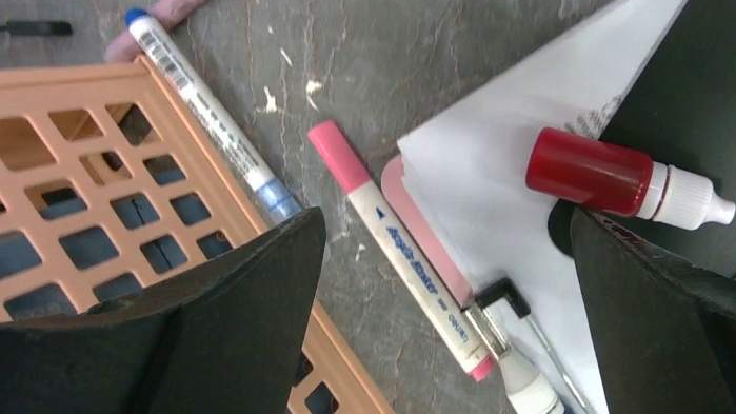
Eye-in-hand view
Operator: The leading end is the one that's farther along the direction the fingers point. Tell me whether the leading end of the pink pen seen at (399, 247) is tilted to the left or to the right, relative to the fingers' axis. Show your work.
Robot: Ends: upper (317, 125); lower (486, 375)
Axis, lower to upper (right, down, forward): x=-0.56, y=-0.83, z=0.03
Fingers: x=0.10, y=-0.83, z=0.55
Result: To the left.
